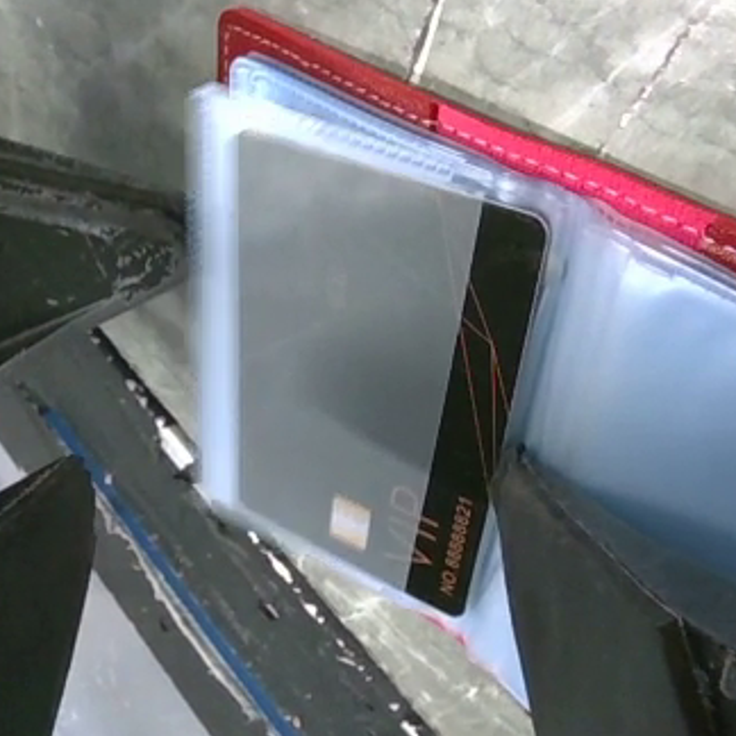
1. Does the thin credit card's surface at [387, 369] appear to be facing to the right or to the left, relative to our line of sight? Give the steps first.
Normal (right, down, forward): (-0.56, 0.44, -0.70)
Result: left
